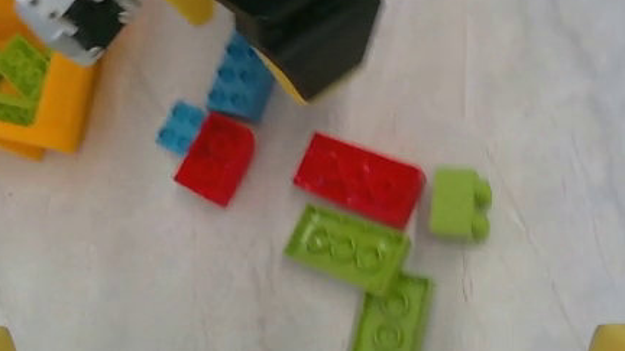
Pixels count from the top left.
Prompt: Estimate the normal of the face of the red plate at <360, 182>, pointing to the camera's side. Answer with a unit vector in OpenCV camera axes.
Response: [-0.37, -0.24, -0.90]

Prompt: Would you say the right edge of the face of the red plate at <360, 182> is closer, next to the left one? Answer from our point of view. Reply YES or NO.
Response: YES

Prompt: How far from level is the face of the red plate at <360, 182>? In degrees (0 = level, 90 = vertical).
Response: 3 degrees

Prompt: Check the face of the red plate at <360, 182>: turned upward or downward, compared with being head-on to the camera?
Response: Up

